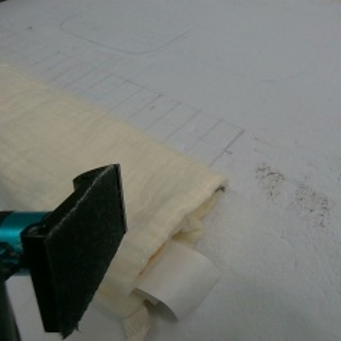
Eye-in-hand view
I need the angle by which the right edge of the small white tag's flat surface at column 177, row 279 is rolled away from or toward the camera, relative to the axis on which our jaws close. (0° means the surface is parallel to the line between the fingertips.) Away from the camera by 1°.
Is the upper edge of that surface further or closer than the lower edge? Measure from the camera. Further.
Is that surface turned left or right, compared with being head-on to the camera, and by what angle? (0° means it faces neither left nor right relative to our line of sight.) Left by 5°.
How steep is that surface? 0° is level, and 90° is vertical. 3°.
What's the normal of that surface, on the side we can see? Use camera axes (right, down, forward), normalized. x=-0.09, y=-0.66, z=-0.75
